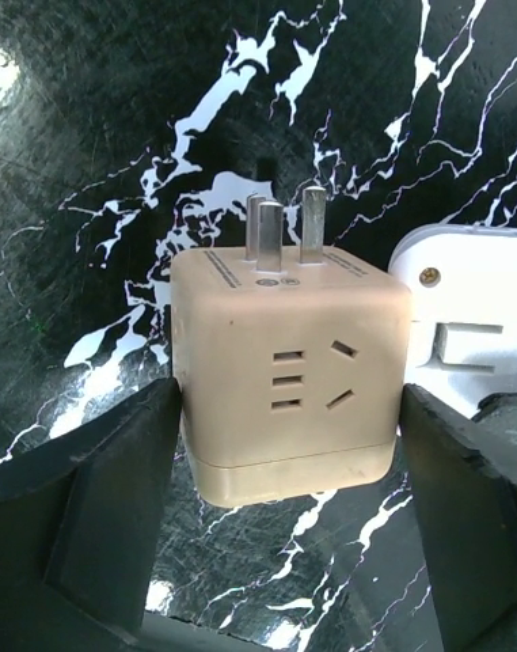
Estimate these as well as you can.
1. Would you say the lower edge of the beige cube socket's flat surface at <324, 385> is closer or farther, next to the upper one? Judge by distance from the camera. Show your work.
Normal (right, down, forward): x=0.21, y=0.30, z=-0.93
Result: farther
